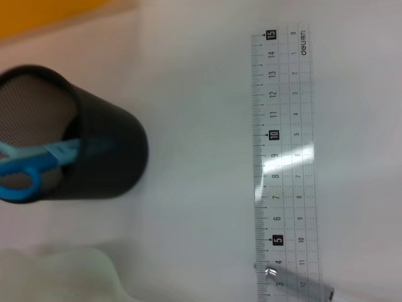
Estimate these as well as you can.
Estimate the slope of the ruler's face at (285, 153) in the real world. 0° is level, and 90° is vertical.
0°
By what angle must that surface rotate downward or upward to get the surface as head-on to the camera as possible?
turn it 6° down
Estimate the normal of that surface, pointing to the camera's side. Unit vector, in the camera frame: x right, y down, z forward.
[-0.24, -0.11, -0.96]
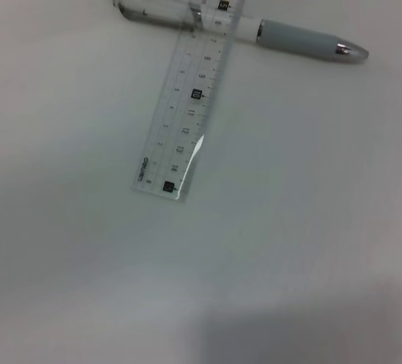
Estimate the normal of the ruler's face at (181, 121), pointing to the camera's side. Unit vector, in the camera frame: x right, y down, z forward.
[-0.08, -0.29, -0.95]
